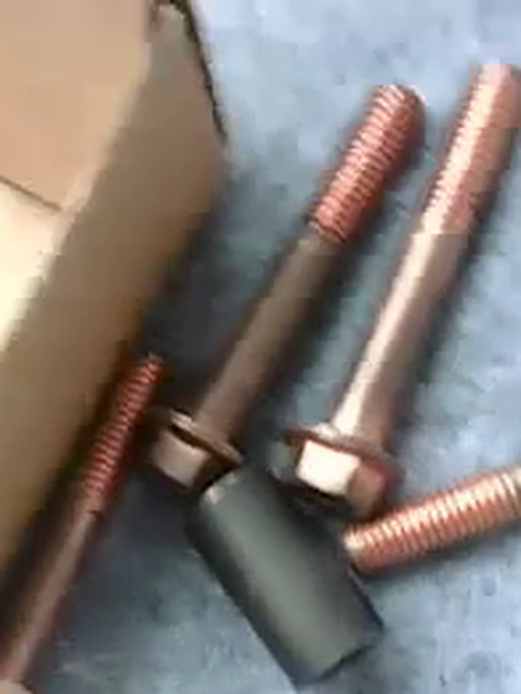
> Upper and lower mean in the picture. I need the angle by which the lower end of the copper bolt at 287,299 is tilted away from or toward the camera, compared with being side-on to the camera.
Toward the camera by 19 deg.
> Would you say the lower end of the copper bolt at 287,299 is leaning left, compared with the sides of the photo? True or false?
True.
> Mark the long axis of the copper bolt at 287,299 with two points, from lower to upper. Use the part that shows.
174,480 and 415,93
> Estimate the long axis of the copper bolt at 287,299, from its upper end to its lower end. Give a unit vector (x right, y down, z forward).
x=-0.50, y=0.82, z=-0.28
